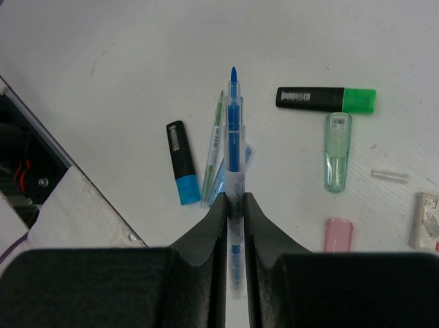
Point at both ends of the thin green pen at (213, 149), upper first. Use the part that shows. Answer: (222, 91) and (203, 206)
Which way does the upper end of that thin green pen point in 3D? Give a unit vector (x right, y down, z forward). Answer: x=0.16, y=-0.98, z=0.08
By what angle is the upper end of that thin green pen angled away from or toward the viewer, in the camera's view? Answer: away by 7°
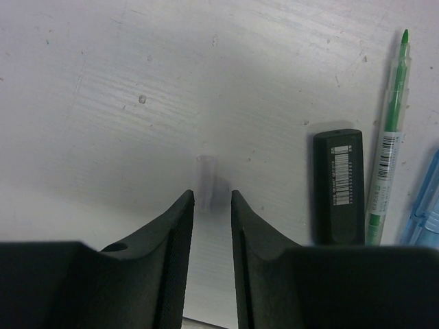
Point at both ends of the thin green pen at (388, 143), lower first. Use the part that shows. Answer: (370, 245) and (408, 29)
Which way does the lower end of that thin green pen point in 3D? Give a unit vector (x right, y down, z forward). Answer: x=0.03, y=0.95, z=0.32
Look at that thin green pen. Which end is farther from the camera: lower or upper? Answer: lower
